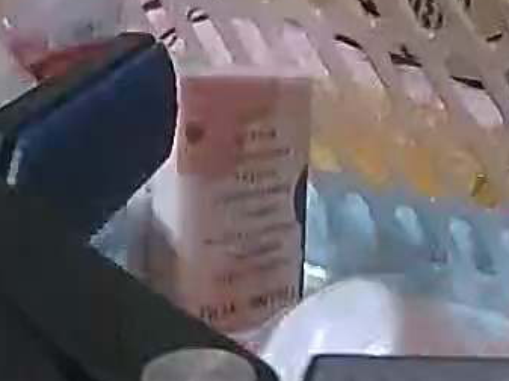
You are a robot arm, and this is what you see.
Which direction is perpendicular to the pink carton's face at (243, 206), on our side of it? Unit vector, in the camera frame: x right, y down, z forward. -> x=0.65, y=0.19, z=-0.74
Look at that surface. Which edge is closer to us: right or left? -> Left.
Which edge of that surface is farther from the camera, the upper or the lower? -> Lower.
